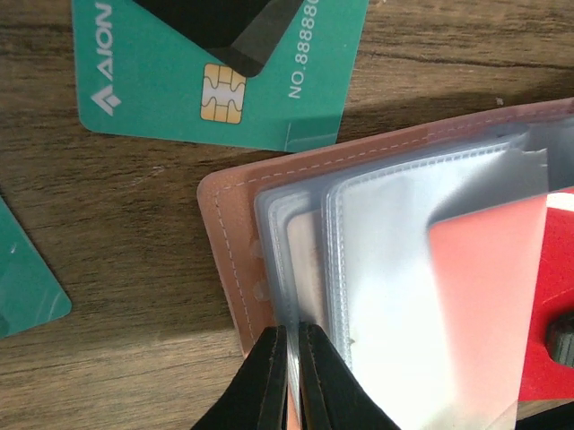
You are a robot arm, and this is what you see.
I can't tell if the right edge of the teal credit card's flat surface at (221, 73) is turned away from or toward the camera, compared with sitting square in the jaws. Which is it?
Away from the camera.
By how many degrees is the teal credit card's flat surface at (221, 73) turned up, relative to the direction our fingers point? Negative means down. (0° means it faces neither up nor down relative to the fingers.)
-3
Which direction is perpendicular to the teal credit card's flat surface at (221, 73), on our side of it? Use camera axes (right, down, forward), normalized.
x=0.29, y=0.43, z=-0.85
